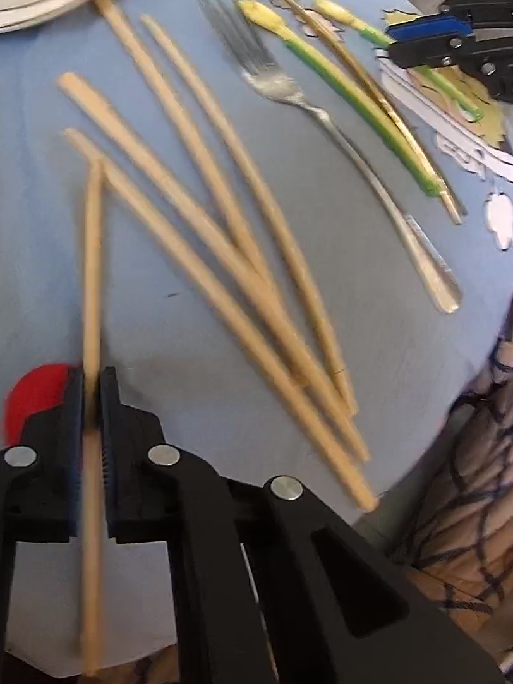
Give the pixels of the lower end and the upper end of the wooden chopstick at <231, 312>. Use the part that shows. <369, 511> and <68, 127>
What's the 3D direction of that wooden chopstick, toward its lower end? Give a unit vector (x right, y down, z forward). (0.61, 0.77, 0.21)
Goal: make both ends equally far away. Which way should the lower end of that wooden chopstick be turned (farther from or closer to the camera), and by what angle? Turn it 10° closer to the camera
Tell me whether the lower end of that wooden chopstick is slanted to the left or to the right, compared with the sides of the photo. Right
